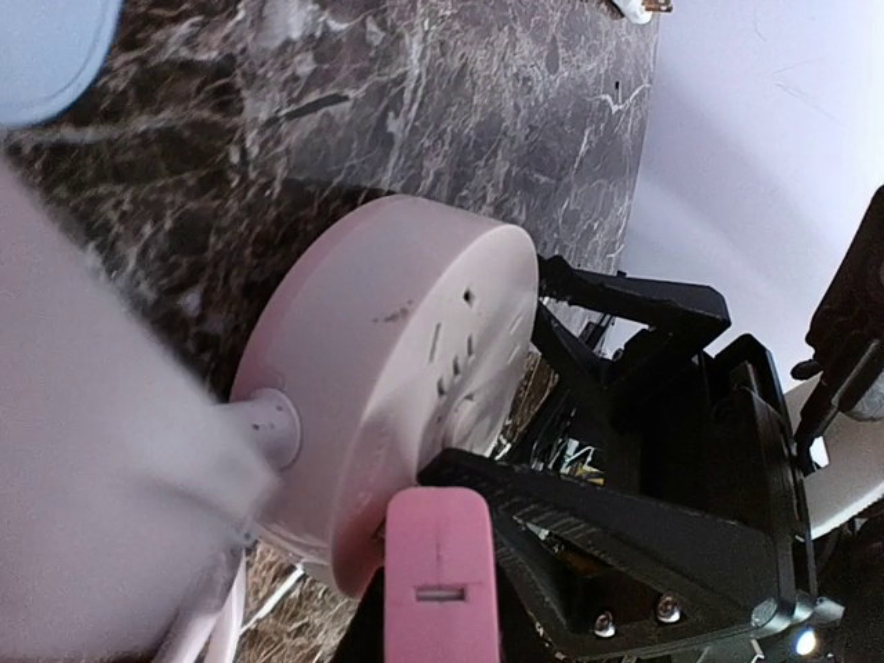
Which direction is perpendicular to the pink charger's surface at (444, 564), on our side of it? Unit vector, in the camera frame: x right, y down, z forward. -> x=-0.01, y=-0.67, z=-0.74
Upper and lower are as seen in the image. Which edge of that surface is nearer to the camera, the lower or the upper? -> lower
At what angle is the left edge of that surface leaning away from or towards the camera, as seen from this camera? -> 0 deg
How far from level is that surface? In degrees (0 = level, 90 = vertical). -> 85 deg
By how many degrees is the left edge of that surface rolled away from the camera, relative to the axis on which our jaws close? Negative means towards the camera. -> 0
